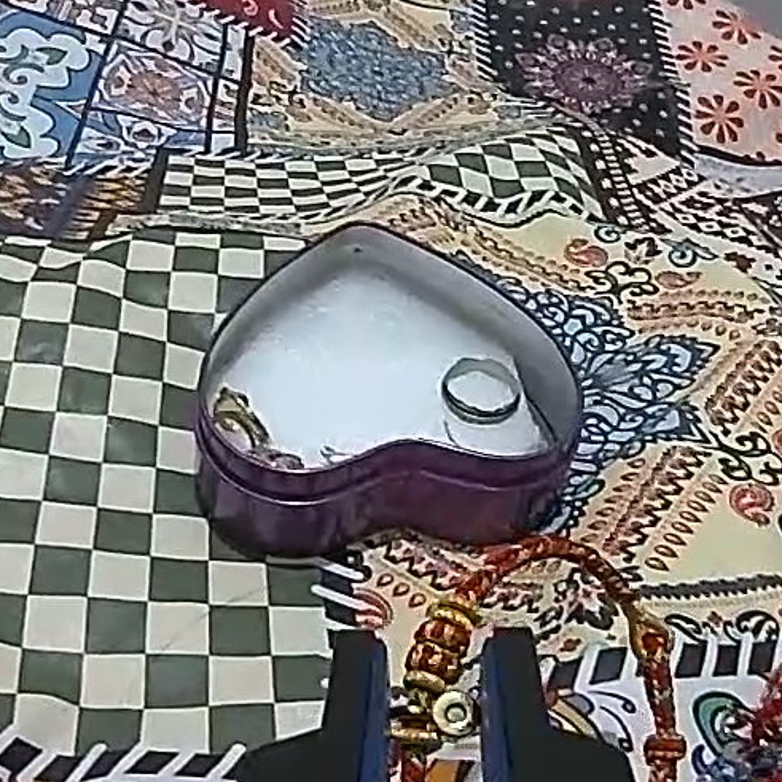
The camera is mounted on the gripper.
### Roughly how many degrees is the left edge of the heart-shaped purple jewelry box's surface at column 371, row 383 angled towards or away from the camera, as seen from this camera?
towards the camera by 8 degrees

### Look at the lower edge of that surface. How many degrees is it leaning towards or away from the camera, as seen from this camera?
towards the camera by 46 degrees

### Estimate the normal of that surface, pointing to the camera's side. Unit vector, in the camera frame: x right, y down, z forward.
x=0.11, y=-0.72, z=-0.69

